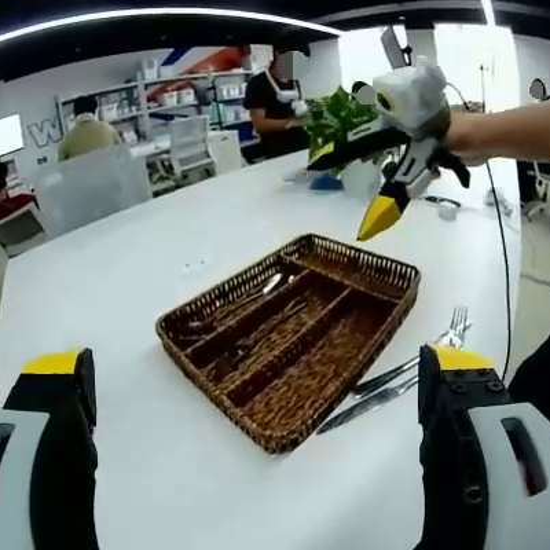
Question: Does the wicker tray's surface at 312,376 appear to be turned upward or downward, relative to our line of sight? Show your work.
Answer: Normal (right, down, forward): x=-0.06, y=-0.81, z=-0.59
Result: Up.

